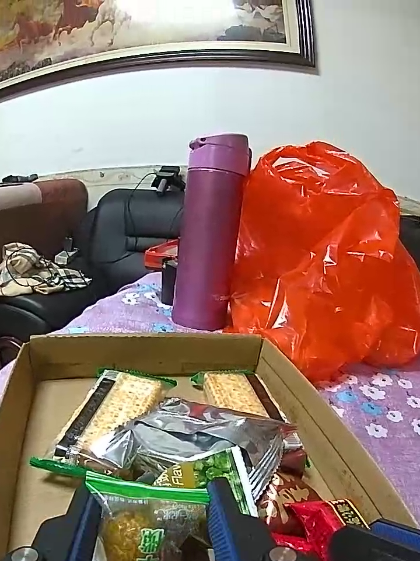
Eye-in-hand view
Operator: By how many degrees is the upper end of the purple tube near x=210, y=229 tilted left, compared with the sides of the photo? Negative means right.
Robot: -6
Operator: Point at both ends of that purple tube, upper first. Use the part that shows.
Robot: x=219, y=131 and x=199, y=329
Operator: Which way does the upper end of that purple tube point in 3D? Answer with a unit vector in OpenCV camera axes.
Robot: x=0.12, y=-0.98, z=-0.13
